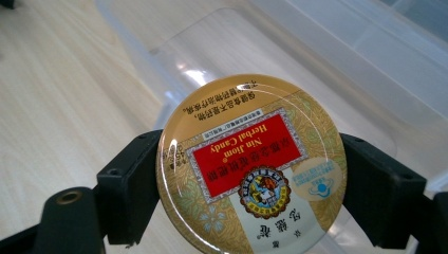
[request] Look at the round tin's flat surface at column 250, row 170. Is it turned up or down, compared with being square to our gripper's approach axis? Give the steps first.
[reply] Normal (right, down, forward): [0.02, -0.22, -0.98]
Fingers: [-0.01, -0.31, 0.95]
Result: Up.
